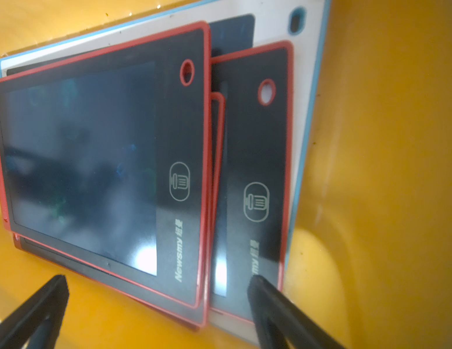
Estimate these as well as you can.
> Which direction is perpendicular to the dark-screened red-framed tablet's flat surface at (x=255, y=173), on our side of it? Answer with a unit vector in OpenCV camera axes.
(-0.19, 0.14, -0.97)
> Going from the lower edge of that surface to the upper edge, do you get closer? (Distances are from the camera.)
Yes.
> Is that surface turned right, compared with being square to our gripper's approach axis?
No.
